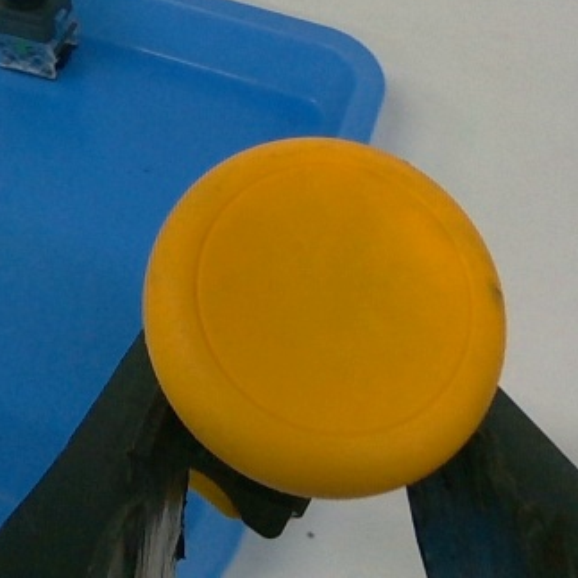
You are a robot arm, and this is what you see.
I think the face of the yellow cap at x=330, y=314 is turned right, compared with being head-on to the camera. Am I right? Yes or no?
yes
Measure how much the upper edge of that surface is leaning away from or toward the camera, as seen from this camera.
away from the camera by 18 degrees
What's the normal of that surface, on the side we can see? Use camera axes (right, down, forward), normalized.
[0.14, -0.34, -0.93]
